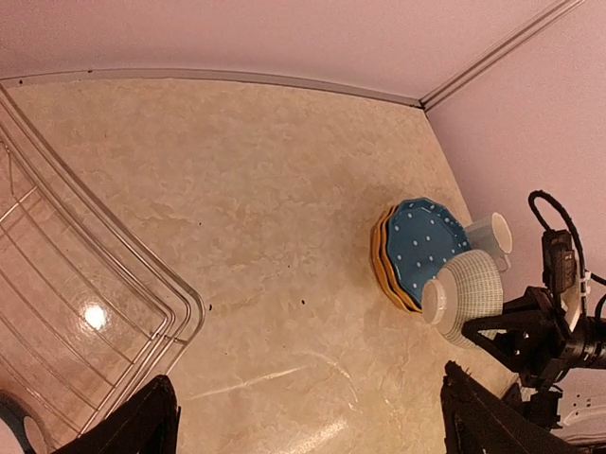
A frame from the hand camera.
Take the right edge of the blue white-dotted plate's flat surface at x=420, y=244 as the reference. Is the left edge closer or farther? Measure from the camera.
closer
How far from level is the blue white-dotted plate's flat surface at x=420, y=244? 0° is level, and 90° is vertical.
7 deg
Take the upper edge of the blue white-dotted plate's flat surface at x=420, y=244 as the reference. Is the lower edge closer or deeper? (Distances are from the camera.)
closer
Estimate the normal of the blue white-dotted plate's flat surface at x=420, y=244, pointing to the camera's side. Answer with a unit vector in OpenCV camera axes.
(0.40, -0.37, -0.84)
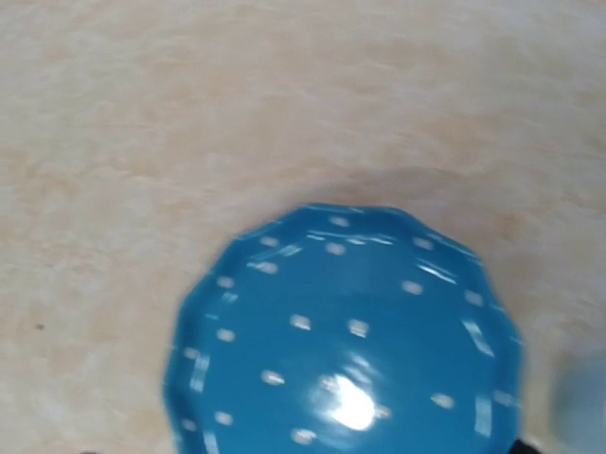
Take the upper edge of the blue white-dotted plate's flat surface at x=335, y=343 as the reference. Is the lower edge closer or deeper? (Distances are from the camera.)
closer
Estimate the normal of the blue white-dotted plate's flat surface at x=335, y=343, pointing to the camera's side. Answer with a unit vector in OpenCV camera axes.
(-0.25, -0.36, -0.90)
